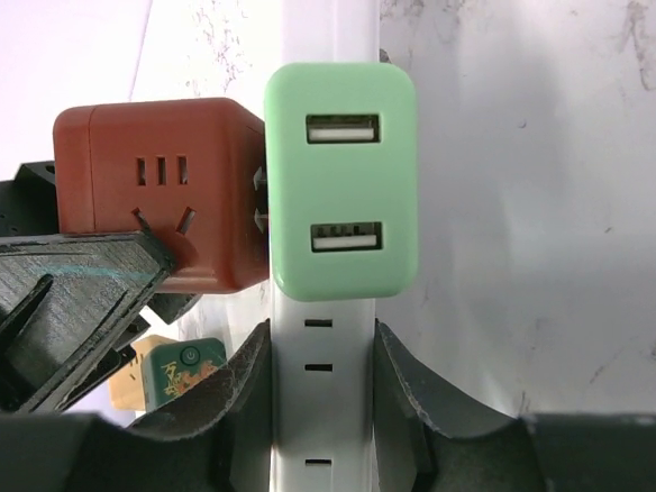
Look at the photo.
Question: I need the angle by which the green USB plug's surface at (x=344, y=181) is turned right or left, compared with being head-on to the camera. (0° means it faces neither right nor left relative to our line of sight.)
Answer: Right by 5°

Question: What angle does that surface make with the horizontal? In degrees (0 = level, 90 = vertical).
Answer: 60°

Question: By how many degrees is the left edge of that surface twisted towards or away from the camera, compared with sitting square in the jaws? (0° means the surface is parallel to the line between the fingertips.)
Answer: Towards by 3°

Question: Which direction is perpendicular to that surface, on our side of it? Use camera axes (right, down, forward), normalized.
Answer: (0.04, 0.00, -1.00)

